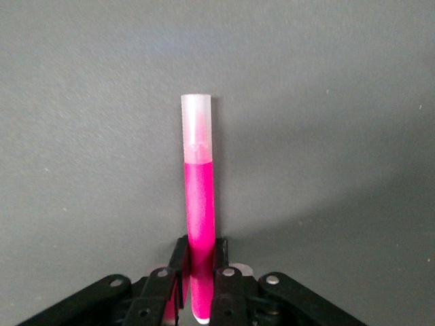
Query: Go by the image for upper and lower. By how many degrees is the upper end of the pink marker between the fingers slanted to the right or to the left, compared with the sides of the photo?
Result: 2° left.
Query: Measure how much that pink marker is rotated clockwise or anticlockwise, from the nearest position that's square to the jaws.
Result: 0°.
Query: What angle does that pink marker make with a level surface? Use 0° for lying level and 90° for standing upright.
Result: 6°.
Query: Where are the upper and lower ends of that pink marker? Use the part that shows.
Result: column 197, row 94 and column 203, row 323
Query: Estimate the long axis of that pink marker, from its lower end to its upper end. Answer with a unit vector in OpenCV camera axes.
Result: [-0.02, -1.00, -0.07]
